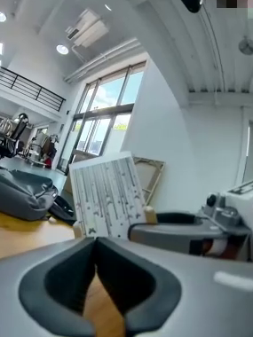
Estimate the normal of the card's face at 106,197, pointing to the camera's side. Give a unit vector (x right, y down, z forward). (0.11, -0.32, -0.94)
